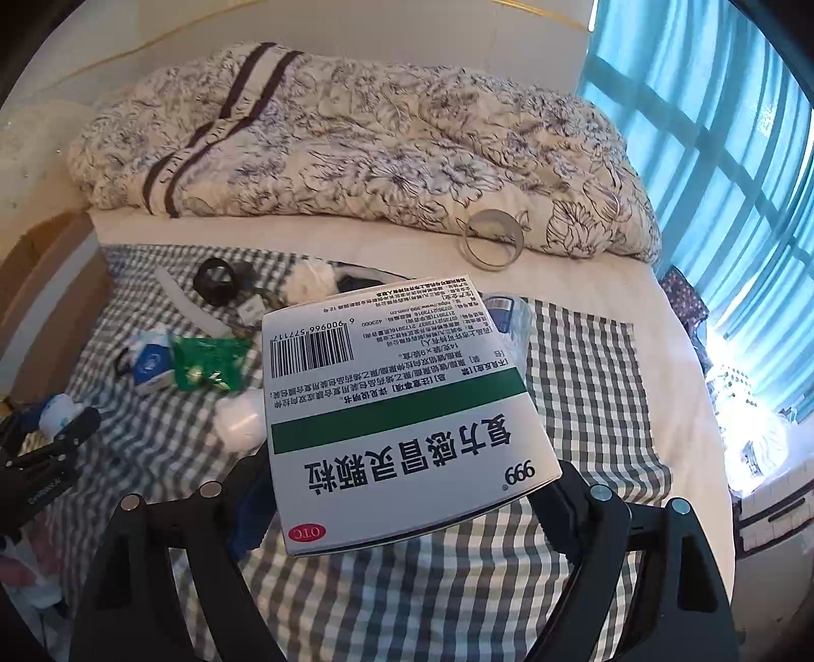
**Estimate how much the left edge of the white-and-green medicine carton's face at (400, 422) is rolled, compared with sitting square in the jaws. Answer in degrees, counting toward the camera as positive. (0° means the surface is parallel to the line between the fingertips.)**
1

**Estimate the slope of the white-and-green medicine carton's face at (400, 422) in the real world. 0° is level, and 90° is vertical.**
7°

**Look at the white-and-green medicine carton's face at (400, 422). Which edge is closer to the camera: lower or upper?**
lower

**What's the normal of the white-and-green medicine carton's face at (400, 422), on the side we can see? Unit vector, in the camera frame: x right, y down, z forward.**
x=0.03, y=-0.57, z=-0.82

